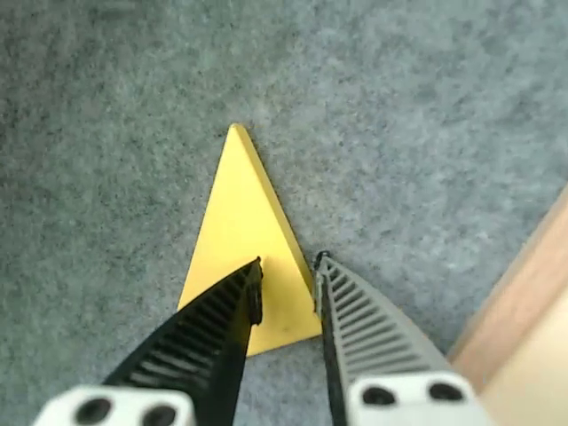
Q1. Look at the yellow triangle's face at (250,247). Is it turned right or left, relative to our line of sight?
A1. Left

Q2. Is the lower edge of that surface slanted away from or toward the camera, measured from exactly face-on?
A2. Away from the camera

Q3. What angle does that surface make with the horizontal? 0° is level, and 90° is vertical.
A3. 3 deg

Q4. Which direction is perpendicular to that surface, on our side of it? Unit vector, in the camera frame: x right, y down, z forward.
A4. (-0.32, 0.23, -0.92)

